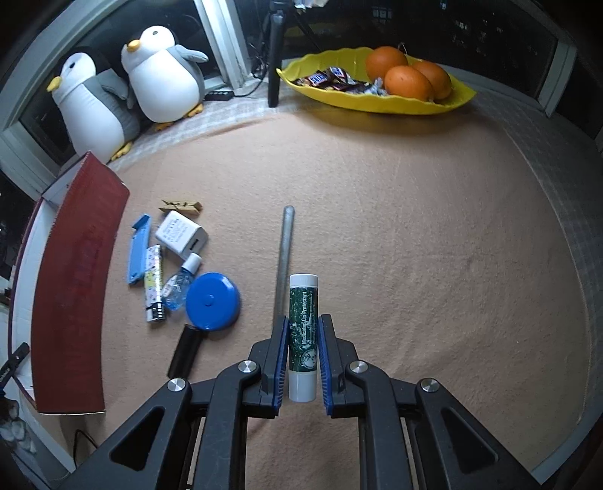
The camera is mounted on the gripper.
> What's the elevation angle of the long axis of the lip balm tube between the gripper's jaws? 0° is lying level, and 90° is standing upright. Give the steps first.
Ends: upper 304,273; lower 302,402
Axis, lower to upper (right, down, forward): [0.02, -0.97, 0.24]
Up: [-0.11, -0.43, -0.90]
Result: 11°.
